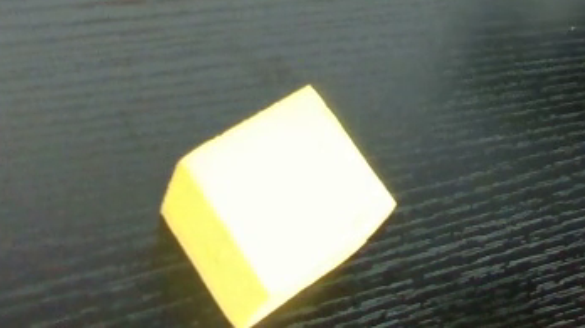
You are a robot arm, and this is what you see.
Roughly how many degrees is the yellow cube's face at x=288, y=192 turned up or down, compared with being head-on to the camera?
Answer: 20 degrees up
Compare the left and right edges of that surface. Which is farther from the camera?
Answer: right
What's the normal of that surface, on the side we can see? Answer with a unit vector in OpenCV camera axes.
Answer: [0.21, -0.36, -0.91]
